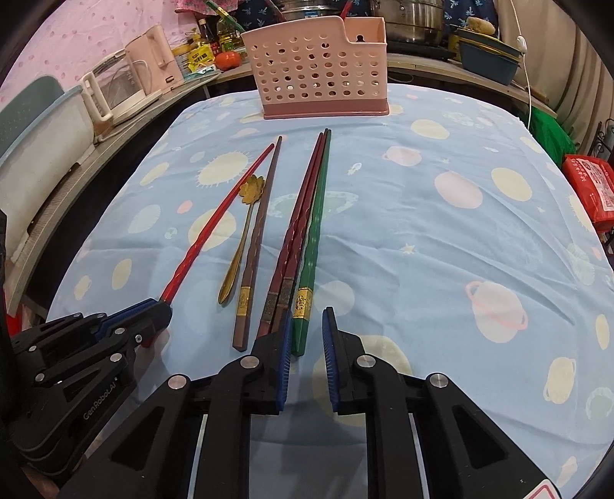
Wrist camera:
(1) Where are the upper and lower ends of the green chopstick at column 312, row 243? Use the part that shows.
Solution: column 329, row 131 and column 295, row 355
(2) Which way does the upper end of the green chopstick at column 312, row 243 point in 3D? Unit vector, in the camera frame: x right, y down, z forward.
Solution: x=0.14, y=-0.81, z=0.57
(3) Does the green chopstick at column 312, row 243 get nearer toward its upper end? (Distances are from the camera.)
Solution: no
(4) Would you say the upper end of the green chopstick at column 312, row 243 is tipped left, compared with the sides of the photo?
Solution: no
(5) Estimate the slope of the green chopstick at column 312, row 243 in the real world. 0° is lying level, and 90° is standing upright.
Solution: 0 degrees
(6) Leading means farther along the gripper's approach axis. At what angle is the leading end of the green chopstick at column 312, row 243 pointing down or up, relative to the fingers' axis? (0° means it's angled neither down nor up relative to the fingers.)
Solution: up by 42 degrees
